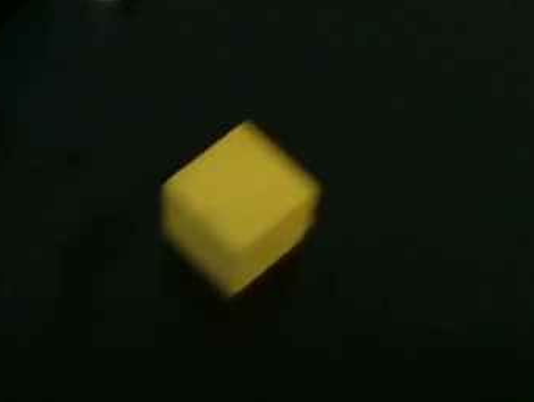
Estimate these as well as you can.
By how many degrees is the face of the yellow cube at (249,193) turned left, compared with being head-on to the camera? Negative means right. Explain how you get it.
Normal (right, down, forward): x=0.08, y=-0.52, z=-0.85
Result: -4
